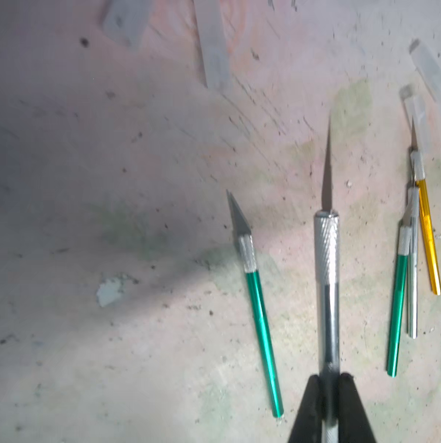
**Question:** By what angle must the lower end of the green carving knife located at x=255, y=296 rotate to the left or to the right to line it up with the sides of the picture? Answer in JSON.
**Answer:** {"turn": "left", "degrees": 12}

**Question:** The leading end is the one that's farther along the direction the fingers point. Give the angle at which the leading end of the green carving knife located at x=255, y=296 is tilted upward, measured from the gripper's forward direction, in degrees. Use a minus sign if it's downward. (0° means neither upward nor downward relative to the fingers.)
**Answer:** 73

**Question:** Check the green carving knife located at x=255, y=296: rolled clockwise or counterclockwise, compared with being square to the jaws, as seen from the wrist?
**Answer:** CCW

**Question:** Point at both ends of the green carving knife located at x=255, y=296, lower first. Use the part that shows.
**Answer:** x=280, y=416 and x=233, y=189

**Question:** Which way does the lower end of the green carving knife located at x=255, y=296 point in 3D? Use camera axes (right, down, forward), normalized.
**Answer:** (0.20, 0.98, 0.05)

